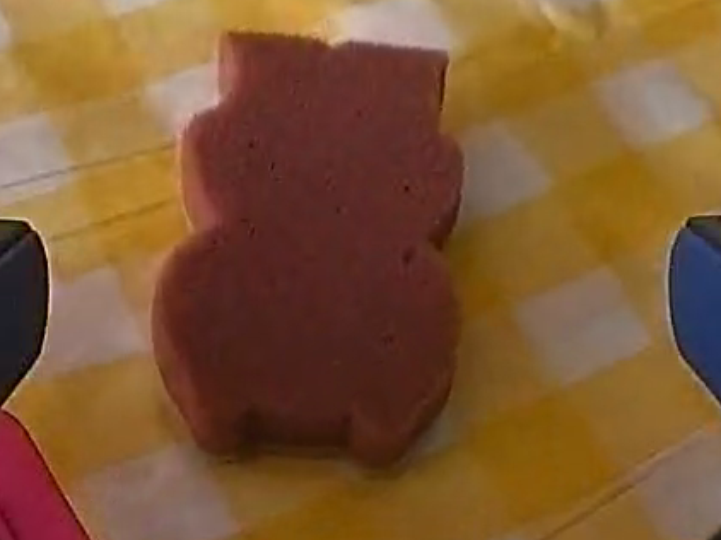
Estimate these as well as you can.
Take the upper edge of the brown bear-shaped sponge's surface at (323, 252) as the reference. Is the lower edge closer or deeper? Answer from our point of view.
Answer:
Closer.
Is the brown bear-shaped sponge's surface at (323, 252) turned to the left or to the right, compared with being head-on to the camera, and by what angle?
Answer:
5° right.
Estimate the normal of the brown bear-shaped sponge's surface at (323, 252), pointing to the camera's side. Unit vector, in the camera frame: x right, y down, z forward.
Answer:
(0.10, -0.47, -0.88)
